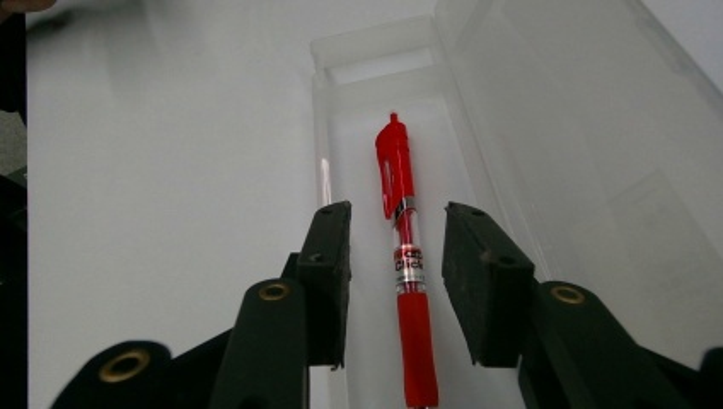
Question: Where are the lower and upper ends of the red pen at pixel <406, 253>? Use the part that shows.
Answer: <425, 407> and <389, 113>

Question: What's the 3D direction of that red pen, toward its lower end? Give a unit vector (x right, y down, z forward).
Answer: (0.05, 0.86, -0.51)

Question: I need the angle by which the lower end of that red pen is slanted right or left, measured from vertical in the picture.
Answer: 7 deg right

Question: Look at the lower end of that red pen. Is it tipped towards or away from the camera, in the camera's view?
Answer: towards

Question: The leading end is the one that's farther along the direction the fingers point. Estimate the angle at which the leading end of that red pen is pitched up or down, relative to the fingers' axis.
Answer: 41 deg up

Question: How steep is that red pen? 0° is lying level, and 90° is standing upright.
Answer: 0 deg

